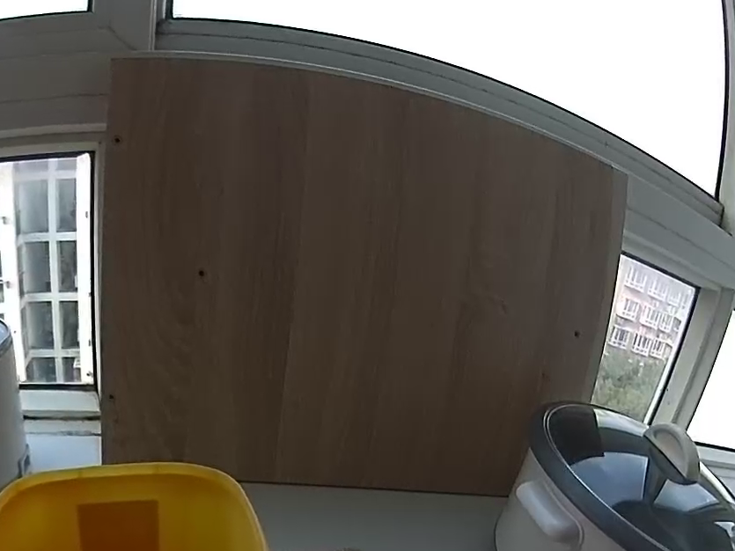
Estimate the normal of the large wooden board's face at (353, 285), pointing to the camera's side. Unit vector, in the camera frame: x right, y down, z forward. (0.31, 0.10, -0.95)
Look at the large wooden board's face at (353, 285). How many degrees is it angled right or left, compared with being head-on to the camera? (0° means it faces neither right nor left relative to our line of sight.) 16° right
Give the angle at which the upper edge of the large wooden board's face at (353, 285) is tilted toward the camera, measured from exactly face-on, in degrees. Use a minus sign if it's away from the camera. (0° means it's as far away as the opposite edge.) 7
